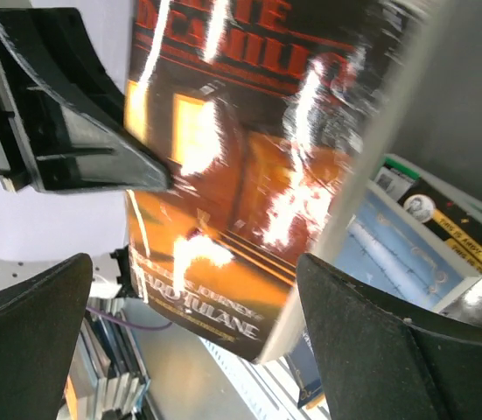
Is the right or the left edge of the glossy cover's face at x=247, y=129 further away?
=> left
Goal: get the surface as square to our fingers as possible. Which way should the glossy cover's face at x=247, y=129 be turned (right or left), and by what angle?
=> turn it 31 degrees right
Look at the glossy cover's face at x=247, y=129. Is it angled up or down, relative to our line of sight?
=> down
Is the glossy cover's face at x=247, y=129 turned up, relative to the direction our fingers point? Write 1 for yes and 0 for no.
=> 1
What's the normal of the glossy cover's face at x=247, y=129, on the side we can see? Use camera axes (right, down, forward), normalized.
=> [-0.39, 0.42, -0.82]
